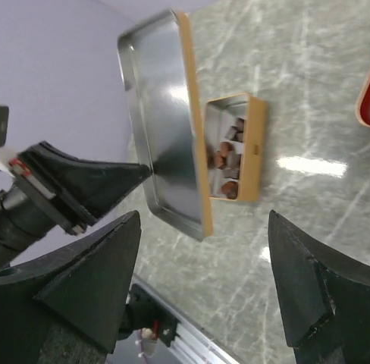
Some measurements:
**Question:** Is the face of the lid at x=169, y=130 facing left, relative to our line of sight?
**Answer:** yes

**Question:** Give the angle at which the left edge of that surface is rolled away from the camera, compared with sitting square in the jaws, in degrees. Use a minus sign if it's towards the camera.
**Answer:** 57

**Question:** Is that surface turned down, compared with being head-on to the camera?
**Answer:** yes

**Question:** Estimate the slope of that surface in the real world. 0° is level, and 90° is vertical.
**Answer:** 24°

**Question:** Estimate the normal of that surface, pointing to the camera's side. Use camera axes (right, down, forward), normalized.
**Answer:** [-0.88, 0.25, -0.40]

